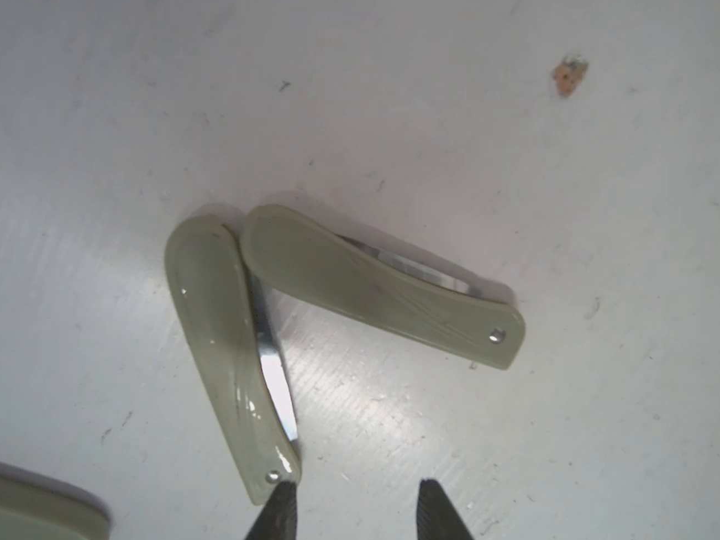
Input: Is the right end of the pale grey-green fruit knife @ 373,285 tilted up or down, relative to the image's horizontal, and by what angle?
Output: Down by 22°
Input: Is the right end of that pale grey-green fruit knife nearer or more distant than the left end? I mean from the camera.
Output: More distant
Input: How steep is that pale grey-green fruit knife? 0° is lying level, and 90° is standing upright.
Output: 0°
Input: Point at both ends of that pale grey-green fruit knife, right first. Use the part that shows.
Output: 521,345 and 240,232
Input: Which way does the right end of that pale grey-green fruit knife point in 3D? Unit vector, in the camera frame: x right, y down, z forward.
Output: x=0.89, y=0.34, z=0.30
